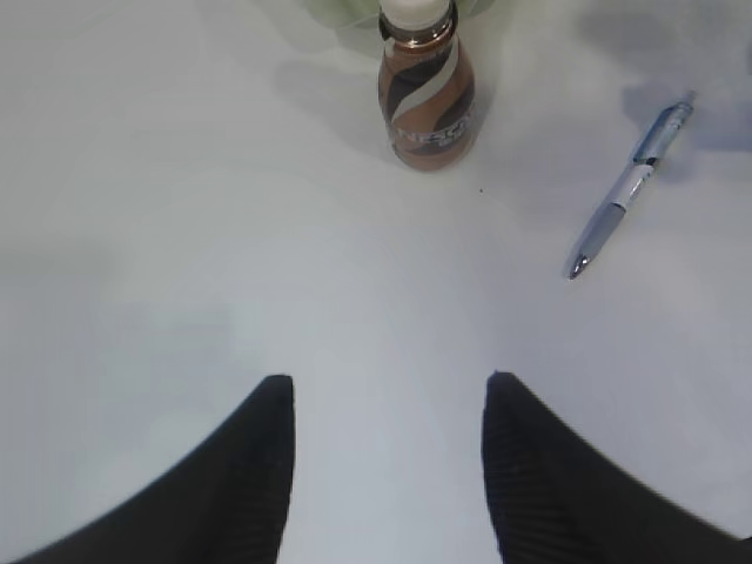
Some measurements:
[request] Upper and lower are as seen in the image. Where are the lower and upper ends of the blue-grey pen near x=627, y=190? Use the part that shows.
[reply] x=571, y=279 and x=690, y=90
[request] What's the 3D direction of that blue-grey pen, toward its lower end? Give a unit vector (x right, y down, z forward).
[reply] [-0.55, 0.83, -0.08]
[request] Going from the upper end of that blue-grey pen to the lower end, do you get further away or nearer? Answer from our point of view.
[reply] nearer
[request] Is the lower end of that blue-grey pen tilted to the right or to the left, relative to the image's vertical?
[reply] to the left
